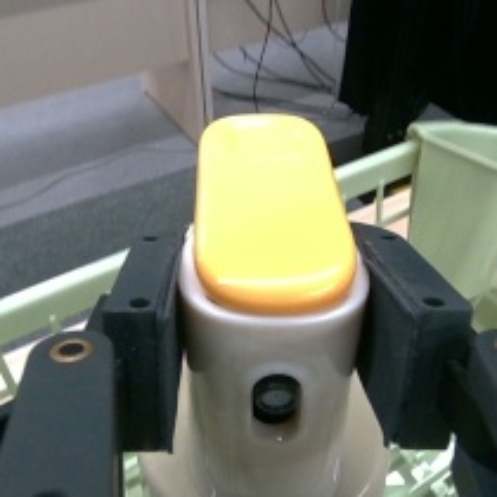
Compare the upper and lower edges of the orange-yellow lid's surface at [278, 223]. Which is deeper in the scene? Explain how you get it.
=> Normal (right, down, forward): x=0.03, y=-0.71, z=-0.70
Result: Upper.
